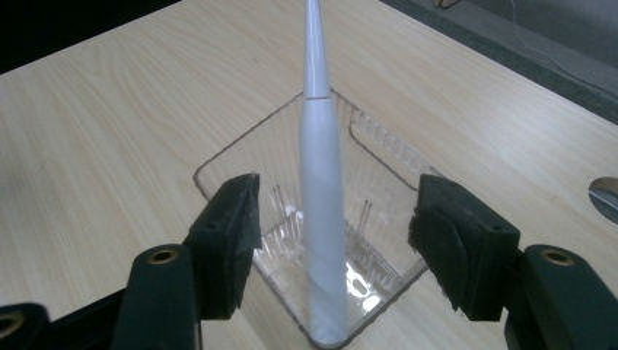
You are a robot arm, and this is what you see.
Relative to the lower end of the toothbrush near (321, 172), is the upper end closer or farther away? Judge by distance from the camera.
Closer.
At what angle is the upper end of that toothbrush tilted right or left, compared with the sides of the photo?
3° left.
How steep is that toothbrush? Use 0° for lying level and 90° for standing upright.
39°.
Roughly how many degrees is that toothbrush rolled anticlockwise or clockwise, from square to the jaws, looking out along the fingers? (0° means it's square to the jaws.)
3° anticlockwise.
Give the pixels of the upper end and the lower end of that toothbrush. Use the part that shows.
(313, 0) and (329, 344)
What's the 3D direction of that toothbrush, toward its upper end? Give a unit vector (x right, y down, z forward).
(-0.05, -0.99, -0.11)
